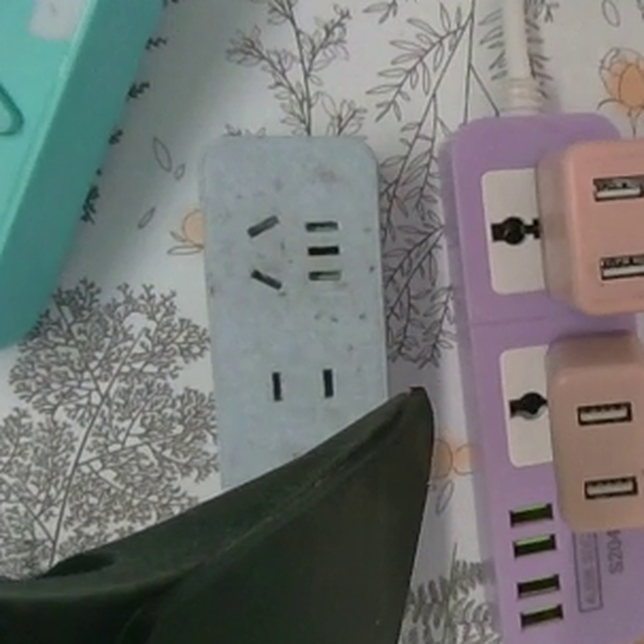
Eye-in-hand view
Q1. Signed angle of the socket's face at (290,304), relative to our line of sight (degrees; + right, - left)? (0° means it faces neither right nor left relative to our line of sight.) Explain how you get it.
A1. Normal (right, down, forward): [-0.04, 0.11, -0.99]
Result: -4

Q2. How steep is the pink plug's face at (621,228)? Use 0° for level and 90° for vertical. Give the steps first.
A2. Normal (right, down, forward): [-0.09, 0.12, -0.99]
Up: [-0.04, 0.11, -0.99]
Result: 3 degrees

